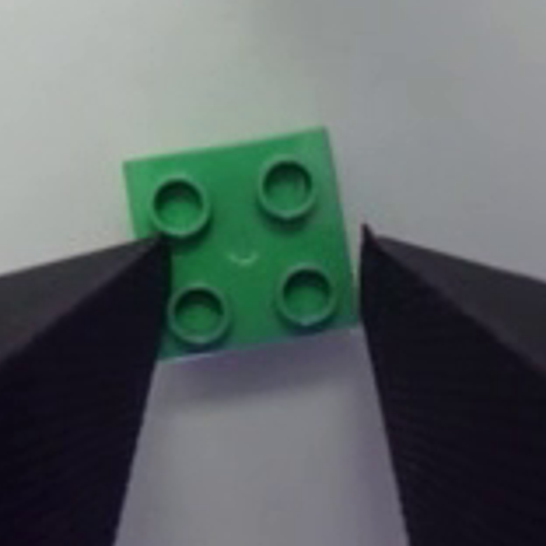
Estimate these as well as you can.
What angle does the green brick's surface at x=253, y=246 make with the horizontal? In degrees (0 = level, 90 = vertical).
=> 3°
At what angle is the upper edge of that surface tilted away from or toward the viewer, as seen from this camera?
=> Toward the viewer by 7°
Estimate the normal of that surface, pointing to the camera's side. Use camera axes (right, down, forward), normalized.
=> x=0.01, y=0.16, z=-0.99
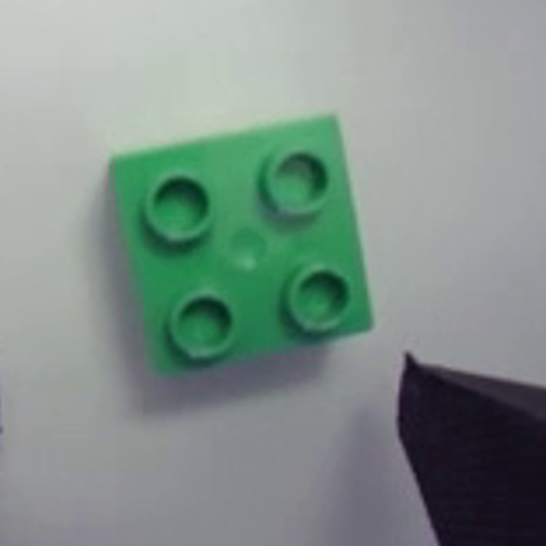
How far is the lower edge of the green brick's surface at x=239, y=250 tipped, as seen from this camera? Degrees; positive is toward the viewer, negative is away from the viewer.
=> -8
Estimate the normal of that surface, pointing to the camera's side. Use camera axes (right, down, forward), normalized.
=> x=0.16, y=0.16, z=-0.97
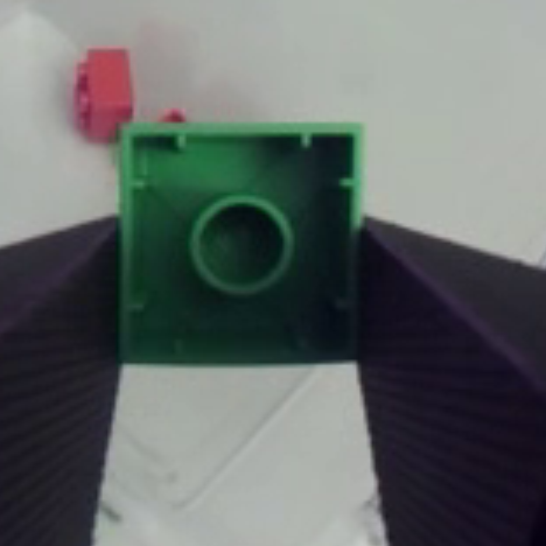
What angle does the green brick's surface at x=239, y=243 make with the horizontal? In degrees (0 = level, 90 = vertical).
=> 28°
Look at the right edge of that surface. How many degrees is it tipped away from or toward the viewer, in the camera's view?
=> Away from the viewer by 3°
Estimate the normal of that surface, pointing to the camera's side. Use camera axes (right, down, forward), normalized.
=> x=0.10, y=0.11, z=-0.99
